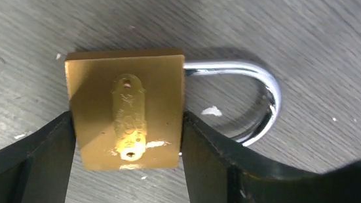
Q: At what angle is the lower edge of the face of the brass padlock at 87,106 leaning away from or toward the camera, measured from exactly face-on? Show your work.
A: Normal (right, down, forward): x=0.13, y=0.50, z=-0.86
Result: Away from the camera by 31°.
